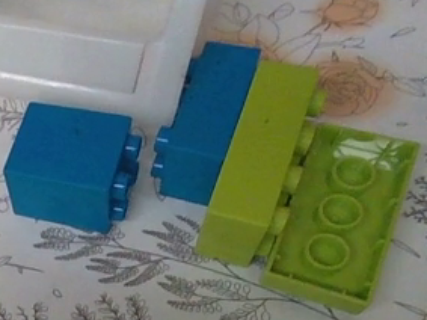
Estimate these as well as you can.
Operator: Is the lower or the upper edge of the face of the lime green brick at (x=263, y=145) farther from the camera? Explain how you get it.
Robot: Normal (right, down, forward): x=0.13, y=-0.56, z=-0.82
Result: Upper
